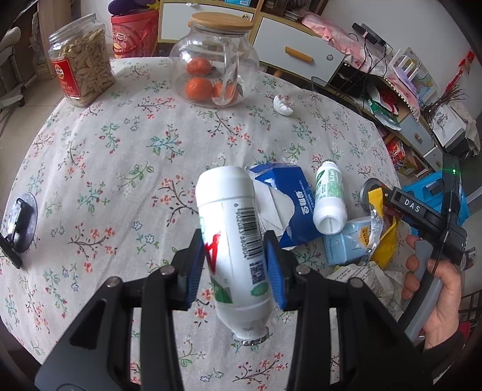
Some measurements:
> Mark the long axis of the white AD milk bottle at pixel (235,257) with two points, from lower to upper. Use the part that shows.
(251,345) and (220,166)
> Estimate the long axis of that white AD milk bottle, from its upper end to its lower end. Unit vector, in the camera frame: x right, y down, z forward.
[0.17, 0.97, -0.19]
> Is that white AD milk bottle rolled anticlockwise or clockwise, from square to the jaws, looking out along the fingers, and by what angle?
anticlockwise by 11°
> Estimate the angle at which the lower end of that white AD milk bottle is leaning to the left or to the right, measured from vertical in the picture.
right by 10°
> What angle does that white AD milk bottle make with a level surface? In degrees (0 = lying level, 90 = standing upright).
10°
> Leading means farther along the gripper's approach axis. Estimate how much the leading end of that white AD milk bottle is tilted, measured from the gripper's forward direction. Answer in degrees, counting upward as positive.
61
